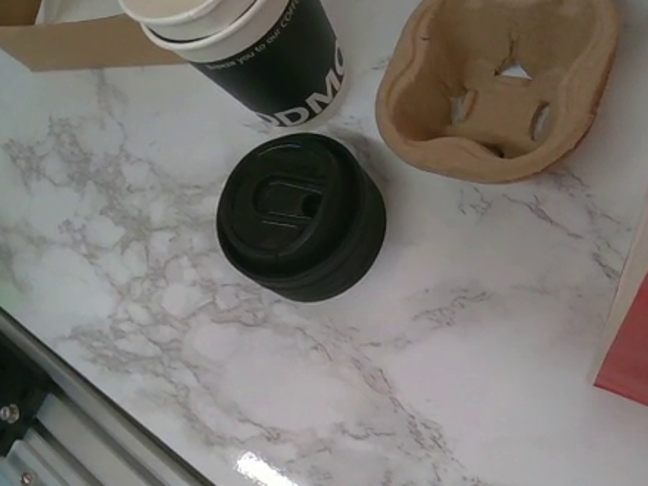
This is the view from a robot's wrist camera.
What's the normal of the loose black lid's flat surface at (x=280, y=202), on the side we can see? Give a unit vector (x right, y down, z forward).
(-0.36, -0.39, -0.84)
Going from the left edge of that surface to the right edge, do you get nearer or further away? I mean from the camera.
nearer
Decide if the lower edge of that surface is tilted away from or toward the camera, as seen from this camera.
toward
